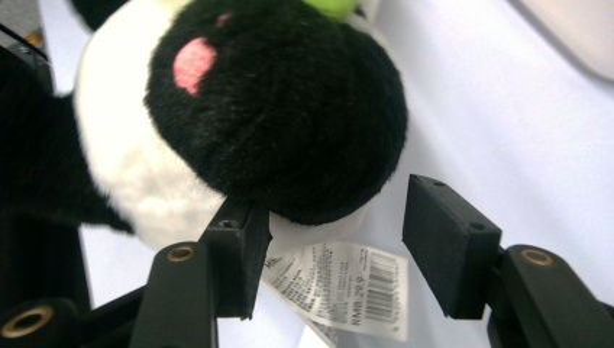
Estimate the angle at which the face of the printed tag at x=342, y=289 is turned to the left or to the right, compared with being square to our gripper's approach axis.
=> 10° left.
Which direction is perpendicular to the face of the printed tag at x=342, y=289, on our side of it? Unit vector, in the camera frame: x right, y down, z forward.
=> [-0.13, -0.35, -0.93]
